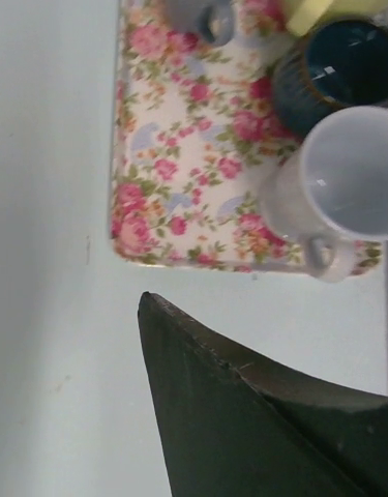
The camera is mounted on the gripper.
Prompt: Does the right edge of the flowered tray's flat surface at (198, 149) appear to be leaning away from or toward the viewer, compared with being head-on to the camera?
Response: Away from the viewer

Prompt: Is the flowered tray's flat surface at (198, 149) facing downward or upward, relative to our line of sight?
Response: Upward

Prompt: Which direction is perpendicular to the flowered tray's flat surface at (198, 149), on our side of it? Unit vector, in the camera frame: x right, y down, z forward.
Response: [0.22, -0.15, -0.96]

